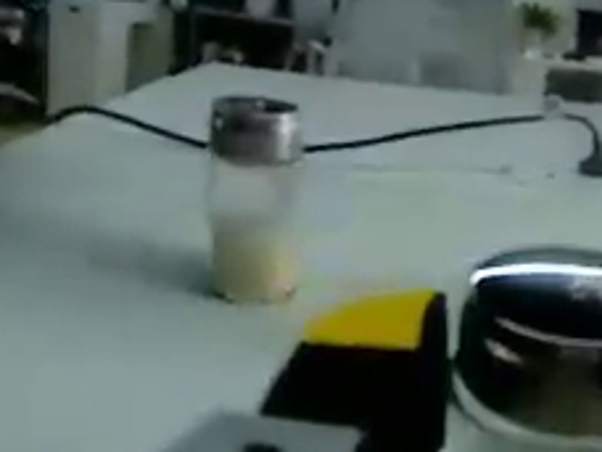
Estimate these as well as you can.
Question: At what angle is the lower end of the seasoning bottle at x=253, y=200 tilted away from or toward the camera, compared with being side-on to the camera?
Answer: 17 degrees away.

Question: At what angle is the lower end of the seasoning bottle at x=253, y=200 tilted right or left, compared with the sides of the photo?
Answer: 2 degrees left.

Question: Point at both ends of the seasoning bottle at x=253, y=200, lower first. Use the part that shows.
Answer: x=253, y=303 and x=260, y=97

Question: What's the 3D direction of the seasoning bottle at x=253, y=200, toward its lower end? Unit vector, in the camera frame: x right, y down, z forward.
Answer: (-0.07, 0.95, 0.32)

